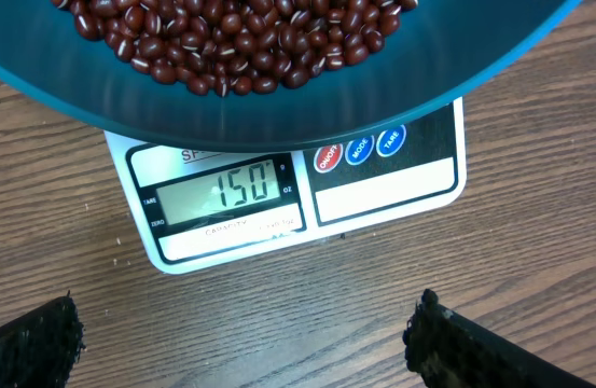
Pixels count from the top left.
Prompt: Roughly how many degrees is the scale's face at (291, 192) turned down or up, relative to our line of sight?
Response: 15 degrees down.

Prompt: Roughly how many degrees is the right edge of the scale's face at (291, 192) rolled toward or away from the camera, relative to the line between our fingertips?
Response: 4 degrees away from the camera.

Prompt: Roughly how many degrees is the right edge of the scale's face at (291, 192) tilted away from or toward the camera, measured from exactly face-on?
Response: 11 degrees away from the camera.

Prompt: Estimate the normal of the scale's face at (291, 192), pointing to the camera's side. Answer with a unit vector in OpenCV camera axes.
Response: (0.20, 0.26, -0.94)

